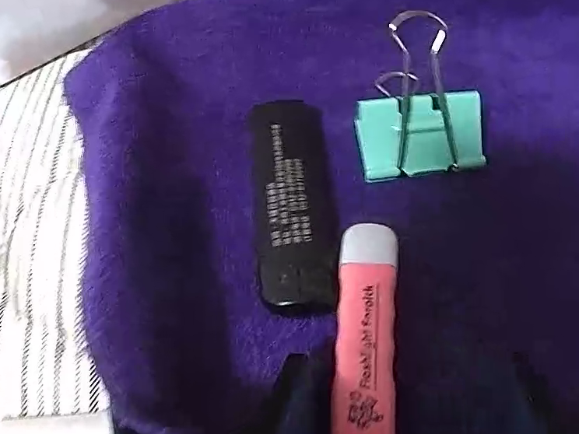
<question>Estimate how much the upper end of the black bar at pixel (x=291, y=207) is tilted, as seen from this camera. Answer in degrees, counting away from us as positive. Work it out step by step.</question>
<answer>Ends: upper (x=282, y=100); lower (x=303, y=314)
Axis, lower to upper (right, down, forward): x=-0.08, y=-0.84, z=0.54
Result: 36</answer>
